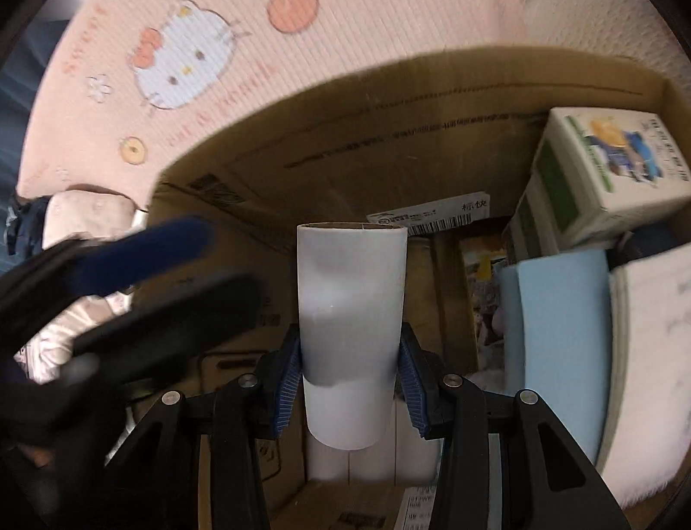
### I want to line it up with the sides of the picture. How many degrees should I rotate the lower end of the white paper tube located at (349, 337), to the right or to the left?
turn it 2 deg to the right

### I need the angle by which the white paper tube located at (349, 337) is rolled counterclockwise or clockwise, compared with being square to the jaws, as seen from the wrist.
2 deg clockwise

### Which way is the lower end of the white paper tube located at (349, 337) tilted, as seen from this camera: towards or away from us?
away from us

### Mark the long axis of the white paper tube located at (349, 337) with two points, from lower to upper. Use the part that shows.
(344, 450) and (353, 223)

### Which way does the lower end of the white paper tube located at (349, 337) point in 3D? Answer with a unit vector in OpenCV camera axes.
(-0.03, 1.00, 0.09)

